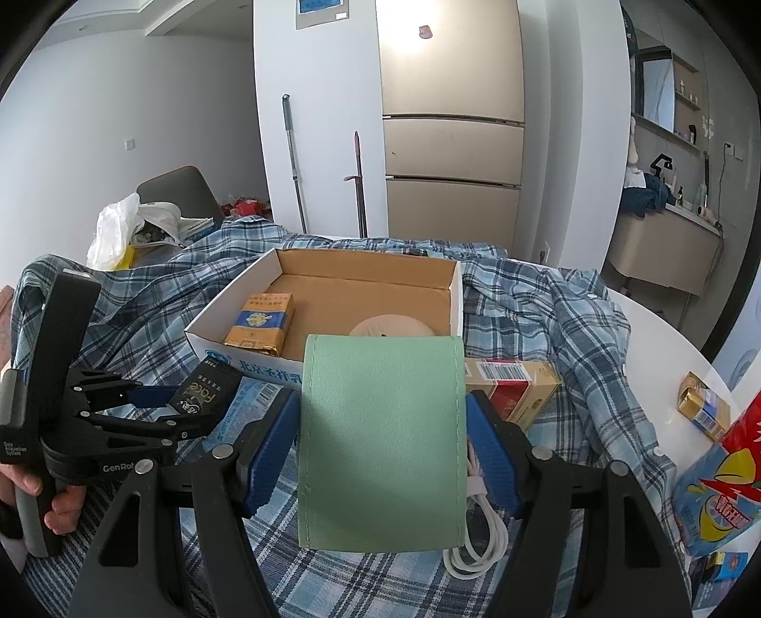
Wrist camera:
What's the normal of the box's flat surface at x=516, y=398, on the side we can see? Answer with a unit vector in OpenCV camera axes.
(0.08, 0.48, -0.87)
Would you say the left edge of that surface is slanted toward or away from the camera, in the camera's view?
Toward the camera.
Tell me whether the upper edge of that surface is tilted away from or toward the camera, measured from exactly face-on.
Toward the camera.
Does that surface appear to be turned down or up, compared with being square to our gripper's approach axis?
Down.
